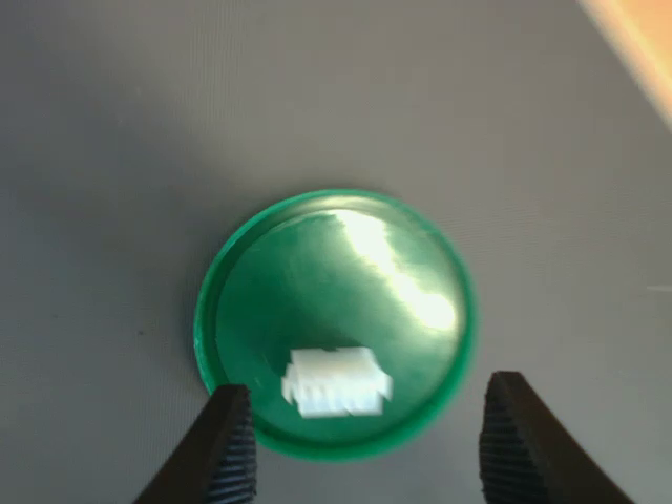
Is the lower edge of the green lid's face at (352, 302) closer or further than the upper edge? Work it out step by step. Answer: Normal (right, down, forward): (0.10, 0.19, -0.98)
Result: further
